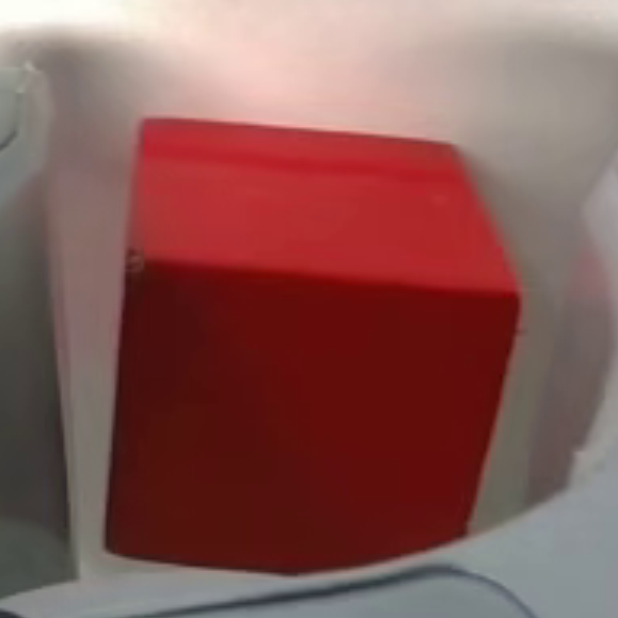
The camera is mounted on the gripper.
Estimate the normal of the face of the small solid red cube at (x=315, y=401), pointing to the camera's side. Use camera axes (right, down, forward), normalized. [0.09, 0.47, -0.88]
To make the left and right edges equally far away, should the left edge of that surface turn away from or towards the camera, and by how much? Turn it away from the camera by 6 deg.
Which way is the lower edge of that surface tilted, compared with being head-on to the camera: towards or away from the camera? Away.
